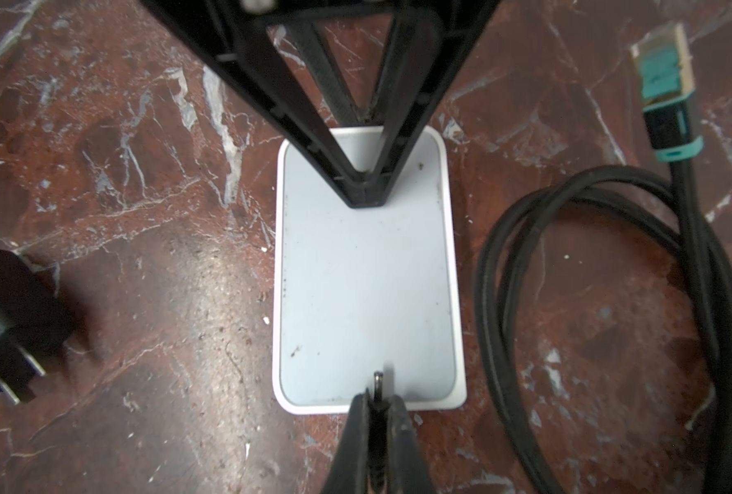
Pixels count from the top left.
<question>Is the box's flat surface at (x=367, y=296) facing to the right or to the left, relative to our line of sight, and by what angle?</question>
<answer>left by 2°</answer>
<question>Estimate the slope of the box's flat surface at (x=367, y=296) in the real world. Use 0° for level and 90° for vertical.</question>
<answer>0°</answer>
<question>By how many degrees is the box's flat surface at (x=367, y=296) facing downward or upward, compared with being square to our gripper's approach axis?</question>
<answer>up by 37°</answer>
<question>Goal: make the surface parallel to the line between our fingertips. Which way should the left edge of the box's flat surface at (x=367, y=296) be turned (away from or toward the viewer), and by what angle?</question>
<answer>turn it toward the viewer by 1°</answer>
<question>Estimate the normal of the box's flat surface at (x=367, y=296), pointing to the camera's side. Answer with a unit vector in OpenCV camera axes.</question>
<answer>(-0.04, -0.19, -0.98)</answer>
